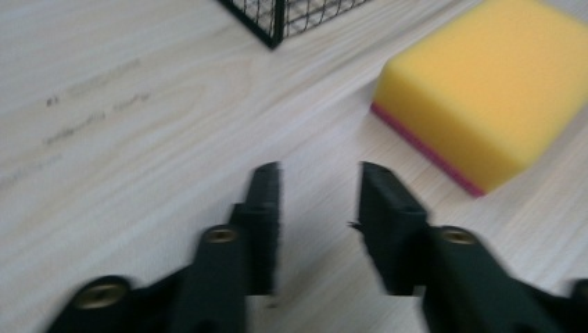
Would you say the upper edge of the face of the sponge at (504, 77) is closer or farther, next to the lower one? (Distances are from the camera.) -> Farther.
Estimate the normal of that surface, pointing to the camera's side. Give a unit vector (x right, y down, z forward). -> x=0.06, y=-0.48, z=-0.88
